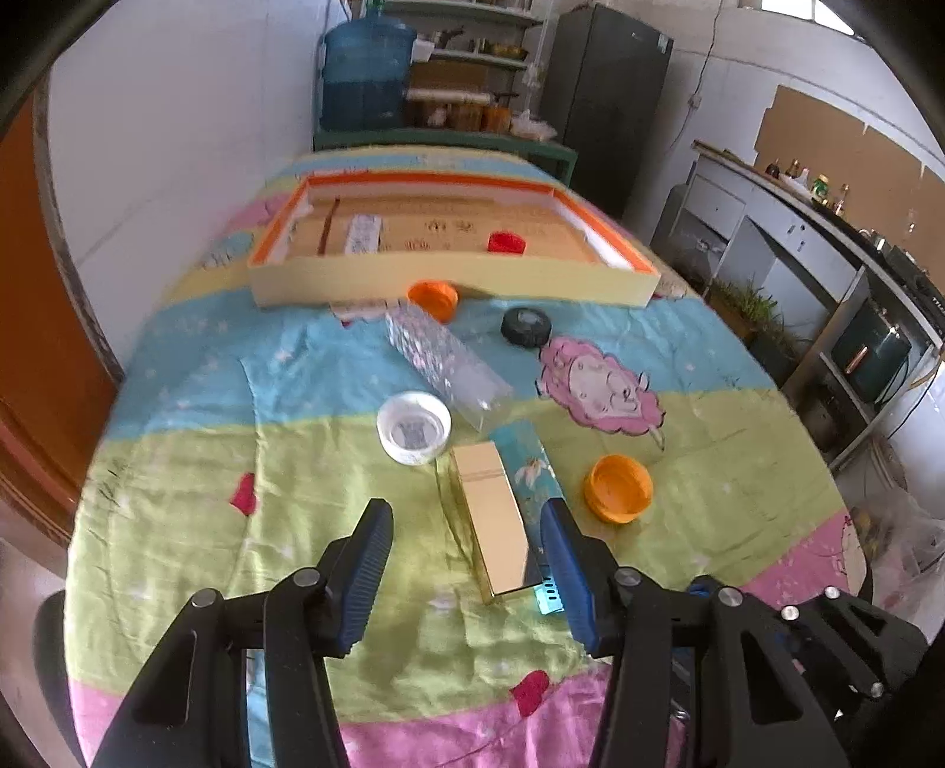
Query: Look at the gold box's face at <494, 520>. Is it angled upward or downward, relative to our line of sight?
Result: up
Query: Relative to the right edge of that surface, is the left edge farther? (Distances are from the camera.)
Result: no
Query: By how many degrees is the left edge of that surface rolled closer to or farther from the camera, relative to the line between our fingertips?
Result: 6 degrees closer
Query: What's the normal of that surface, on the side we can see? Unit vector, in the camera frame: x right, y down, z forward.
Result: x=0.13, y=-0.68, z=-0.72
